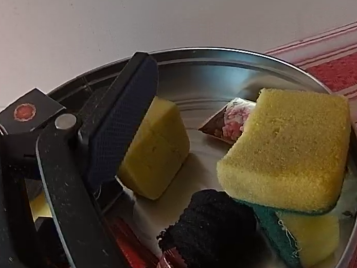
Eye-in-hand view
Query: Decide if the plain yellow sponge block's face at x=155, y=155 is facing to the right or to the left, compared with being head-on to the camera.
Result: To the right
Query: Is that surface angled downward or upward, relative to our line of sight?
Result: Downward
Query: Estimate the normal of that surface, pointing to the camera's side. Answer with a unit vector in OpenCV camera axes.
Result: (0.79, 0.21, -0.58)
